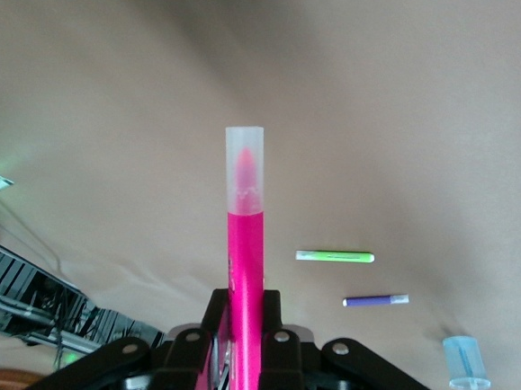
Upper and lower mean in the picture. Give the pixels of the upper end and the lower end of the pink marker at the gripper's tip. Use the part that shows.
(242, 127) and (248, 389)

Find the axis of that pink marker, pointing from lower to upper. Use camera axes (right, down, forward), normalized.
x=-0.02, y=-0.99, z=-0.13

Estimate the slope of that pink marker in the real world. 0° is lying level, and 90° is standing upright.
43°

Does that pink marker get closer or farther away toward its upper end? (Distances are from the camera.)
closer

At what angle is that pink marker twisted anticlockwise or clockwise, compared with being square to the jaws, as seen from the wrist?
0°

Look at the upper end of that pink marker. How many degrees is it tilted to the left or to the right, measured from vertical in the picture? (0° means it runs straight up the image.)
1° to the left

